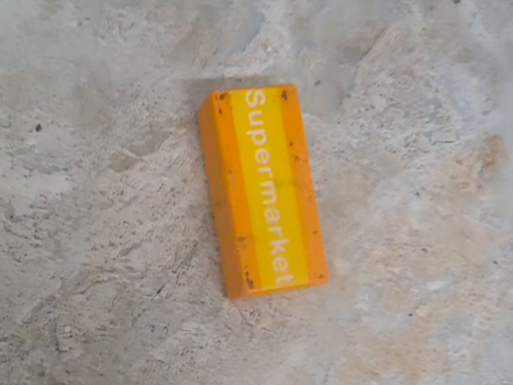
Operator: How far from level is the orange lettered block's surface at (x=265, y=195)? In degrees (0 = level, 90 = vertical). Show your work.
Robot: Normal (right, down, forward): (0.37, -0.28, -0.89)
Up: (0.37, -0.29, -0.88)
Result: 0°
